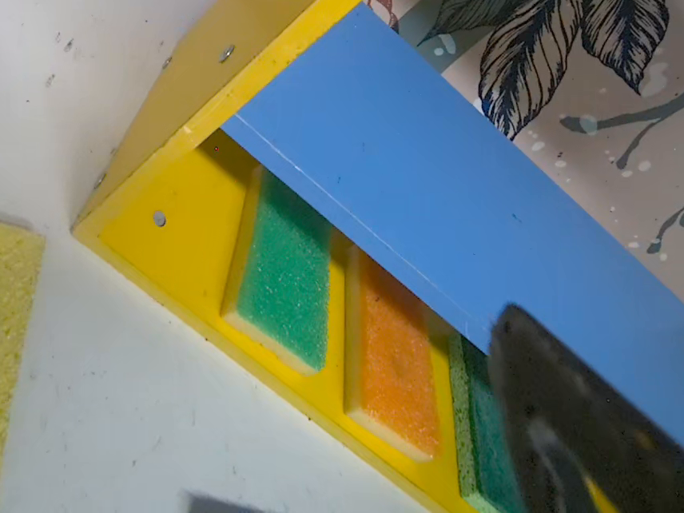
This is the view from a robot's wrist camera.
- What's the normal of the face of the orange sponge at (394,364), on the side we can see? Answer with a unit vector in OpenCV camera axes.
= (0.72, -0.36, -0.59)
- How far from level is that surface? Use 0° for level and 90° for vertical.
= 1°
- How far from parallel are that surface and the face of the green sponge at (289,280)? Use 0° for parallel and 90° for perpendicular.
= 1°
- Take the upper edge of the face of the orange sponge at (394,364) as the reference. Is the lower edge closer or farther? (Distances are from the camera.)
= closer
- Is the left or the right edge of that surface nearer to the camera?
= left
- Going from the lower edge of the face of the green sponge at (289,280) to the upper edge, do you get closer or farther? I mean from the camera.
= farther
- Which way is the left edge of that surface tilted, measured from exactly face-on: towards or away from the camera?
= towards
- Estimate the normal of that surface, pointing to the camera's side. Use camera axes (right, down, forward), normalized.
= (0.70, -0.37, -0.60)
